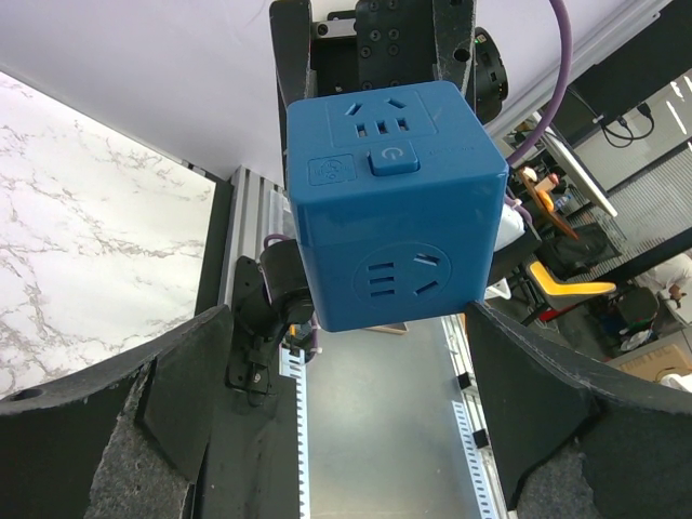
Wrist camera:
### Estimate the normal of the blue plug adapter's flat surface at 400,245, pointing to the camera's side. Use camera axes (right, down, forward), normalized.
[0.08, 0.71, -0.70]

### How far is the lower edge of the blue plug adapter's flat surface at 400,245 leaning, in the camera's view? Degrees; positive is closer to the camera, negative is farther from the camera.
-44

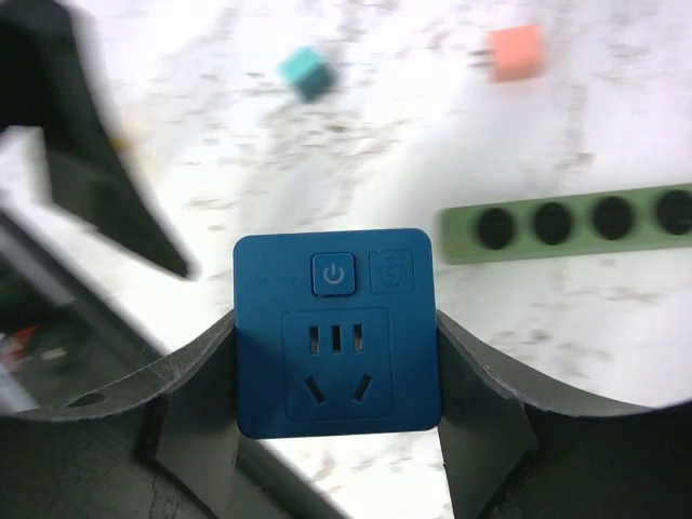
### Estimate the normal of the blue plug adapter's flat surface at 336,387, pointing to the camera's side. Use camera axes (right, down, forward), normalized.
[0.01, -0.09, -1.00]

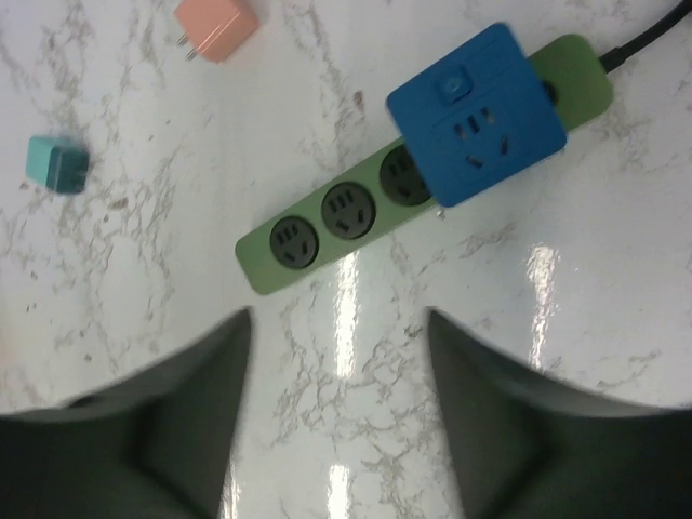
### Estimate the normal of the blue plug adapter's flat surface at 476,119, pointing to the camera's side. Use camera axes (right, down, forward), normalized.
[-0.36, 0.19, -0.91]

